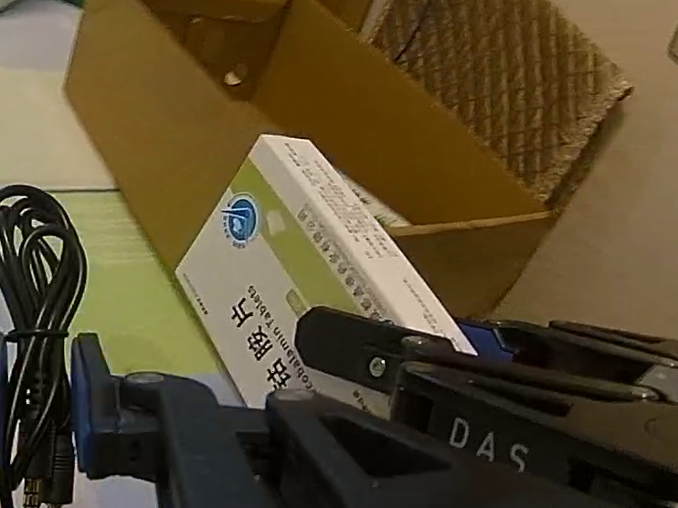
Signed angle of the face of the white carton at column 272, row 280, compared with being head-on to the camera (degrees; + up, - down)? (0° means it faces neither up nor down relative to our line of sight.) -4
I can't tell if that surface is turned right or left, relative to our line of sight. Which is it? Left
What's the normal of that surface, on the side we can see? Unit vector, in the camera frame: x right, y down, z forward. (-0.66, 0.03, -0.75)
